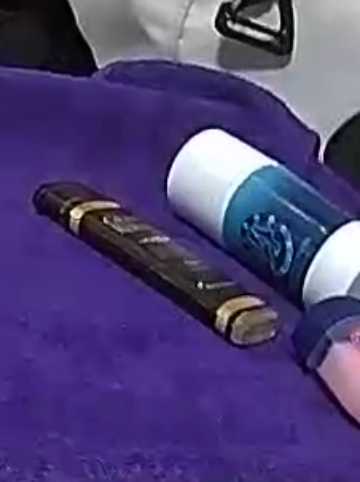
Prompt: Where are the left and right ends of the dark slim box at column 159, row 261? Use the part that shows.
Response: column 39, row 185 and column 274, row 345

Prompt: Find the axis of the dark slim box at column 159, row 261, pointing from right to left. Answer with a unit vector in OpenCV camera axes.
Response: [-0.76, -0.49, 0.44]

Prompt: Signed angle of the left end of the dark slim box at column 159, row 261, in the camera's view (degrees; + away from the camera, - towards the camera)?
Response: 27

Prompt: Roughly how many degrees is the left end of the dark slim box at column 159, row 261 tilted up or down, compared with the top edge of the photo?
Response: up by 34 degrees

